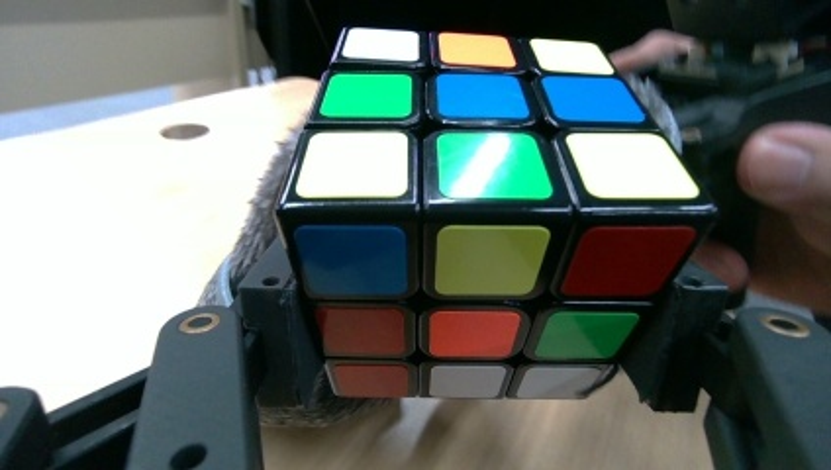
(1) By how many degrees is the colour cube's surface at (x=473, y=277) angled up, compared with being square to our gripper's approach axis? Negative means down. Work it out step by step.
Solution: Normal (right, down, forward): x=-0.03, y=0.68, z=-0.73
Fingers: x=0.00, y=-0.30, z=0.95
Result: -26
